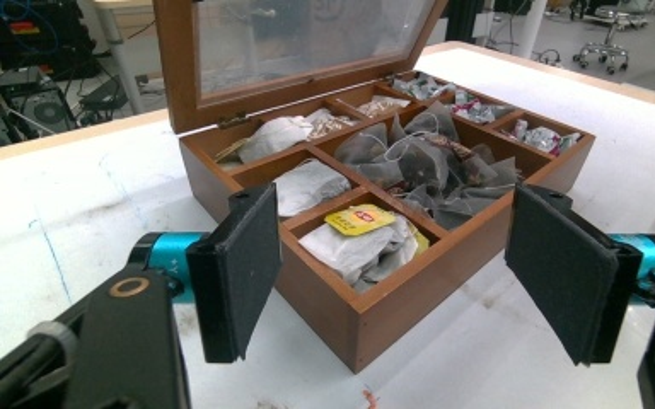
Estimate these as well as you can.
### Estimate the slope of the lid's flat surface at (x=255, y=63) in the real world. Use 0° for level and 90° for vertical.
72°

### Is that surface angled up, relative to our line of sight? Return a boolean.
False

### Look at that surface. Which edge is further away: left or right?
Right

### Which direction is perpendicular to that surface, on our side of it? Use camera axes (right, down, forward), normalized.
(0.61, 0.68, -0.40)

